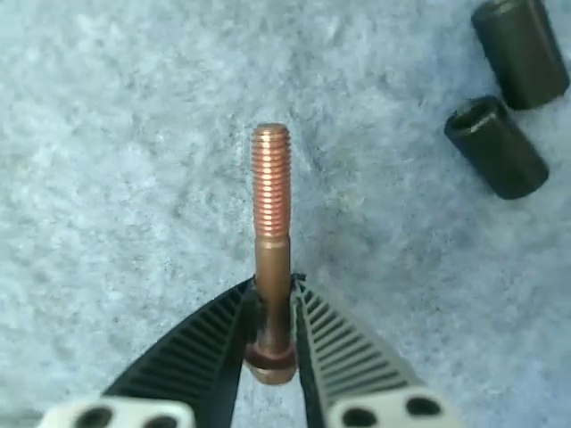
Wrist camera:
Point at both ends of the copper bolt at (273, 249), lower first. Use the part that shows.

(275, 383) and (271, 124)

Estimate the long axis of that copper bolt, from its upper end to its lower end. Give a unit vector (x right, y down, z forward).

(0.00, 0.92, 0.40)

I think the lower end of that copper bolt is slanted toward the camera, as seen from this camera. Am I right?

No.

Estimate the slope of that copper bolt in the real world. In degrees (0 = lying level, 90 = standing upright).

2 degrees.

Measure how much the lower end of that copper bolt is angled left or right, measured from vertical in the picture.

1 degree right.

